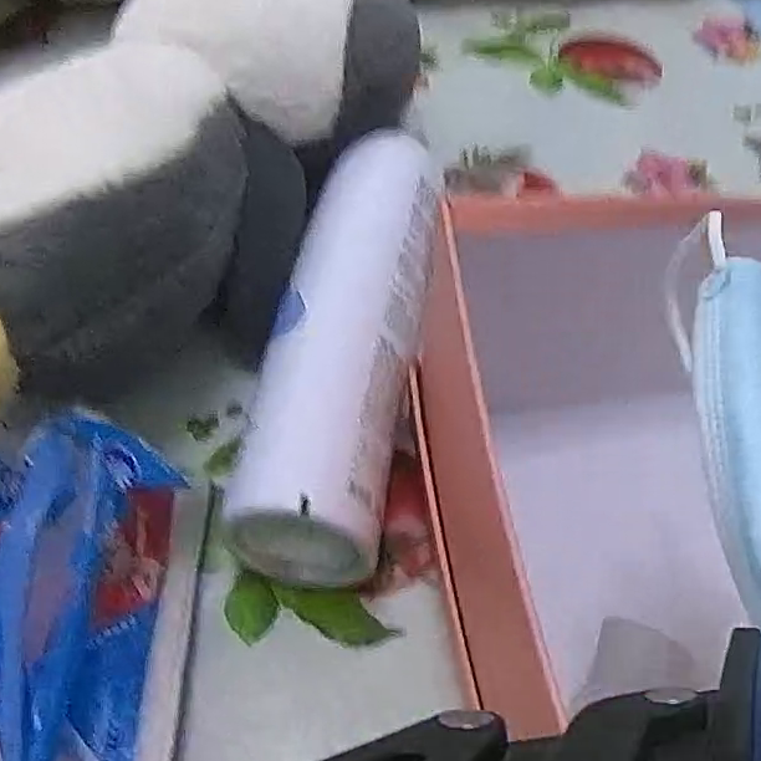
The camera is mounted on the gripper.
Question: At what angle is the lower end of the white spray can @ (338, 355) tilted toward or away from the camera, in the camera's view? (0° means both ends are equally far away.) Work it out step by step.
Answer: Ends: lower (292, 585); upper (402, 130)
Axis, upper to lower (right, down, forward): (-0.16, 0.78, -0.60)
Result: 40 deg toward

